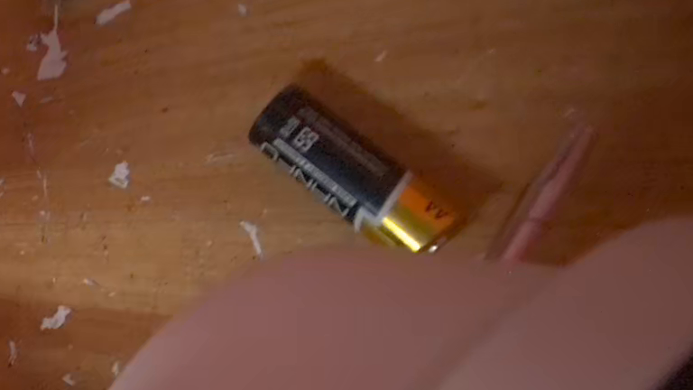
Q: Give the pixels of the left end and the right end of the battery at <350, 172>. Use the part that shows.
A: <266, 105> and <440, 244>
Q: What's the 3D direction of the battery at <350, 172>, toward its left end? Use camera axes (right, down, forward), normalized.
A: (-0.72, -0.67, 0.19)
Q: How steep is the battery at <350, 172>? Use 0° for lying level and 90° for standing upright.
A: 1 degree.
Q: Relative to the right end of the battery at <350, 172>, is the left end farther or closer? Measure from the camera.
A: Farther.
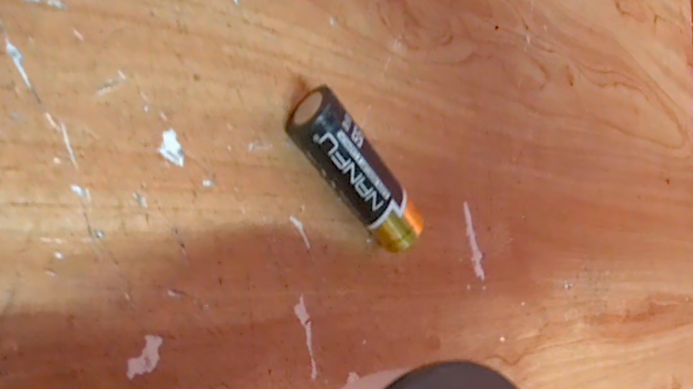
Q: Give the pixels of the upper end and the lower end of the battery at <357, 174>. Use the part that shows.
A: <302, 98> and <410, 246>
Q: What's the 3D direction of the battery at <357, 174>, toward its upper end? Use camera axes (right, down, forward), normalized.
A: (-0.57, -0.66, -0.49)
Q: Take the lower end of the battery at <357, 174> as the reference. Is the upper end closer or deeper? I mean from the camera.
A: Closer.
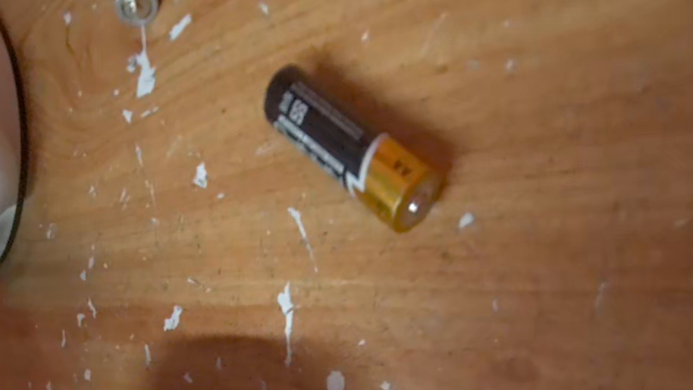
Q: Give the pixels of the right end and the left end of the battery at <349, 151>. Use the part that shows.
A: <426, 212> and <268, 86>
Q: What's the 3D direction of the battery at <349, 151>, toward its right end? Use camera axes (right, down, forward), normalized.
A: (0.68, 0.49, -0.55)
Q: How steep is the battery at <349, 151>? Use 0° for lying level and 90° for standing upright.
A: 1 degree.
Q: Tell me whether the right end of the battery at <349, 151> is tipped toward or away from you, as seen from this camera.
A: Toward me.
